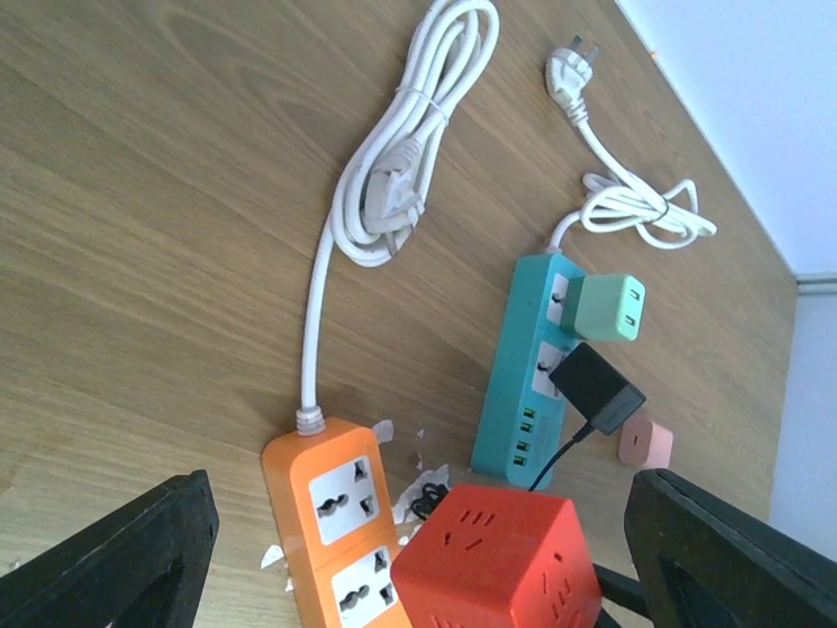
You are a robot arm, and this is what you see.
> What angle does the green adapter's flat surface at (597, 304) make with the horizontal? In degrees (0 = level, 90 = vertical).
90°.
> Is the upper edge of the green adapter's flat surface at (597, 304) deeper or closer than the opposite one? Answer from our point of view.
Deeper.
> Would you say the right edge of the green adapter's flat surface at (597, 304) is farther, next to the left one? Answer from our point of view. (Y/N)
N
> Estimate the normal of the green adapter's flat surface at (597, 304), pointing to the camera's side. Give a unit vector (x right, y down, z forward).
(-0.74, -0.33, -0.59)
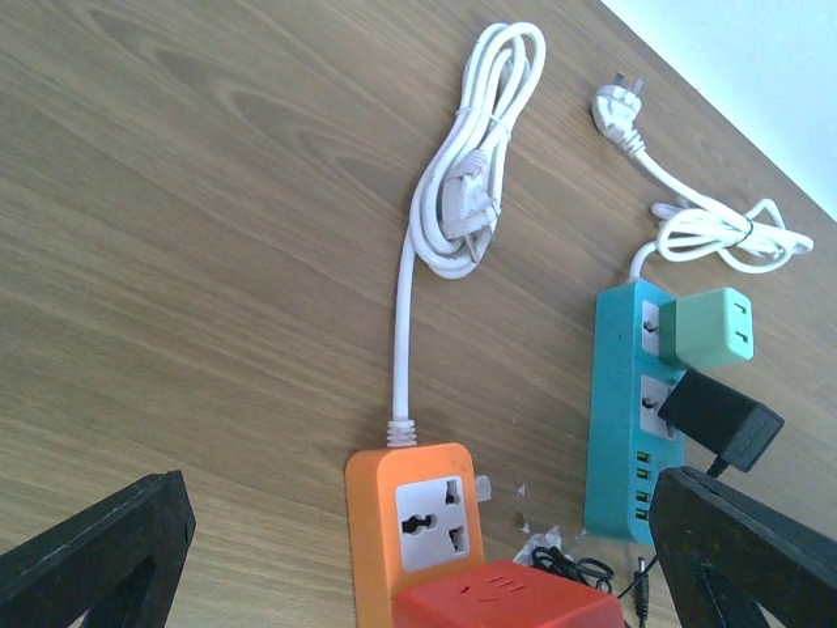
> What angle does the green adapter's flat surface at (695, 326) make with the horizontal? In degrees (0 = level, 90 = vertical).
90°.
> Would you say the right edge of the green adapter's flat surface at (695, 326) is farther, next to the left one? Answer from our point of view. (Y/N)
N
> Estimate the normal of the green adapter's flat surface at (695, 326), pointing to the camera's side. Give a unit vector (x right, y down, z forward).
(-0.84, -0.33, -0.42)
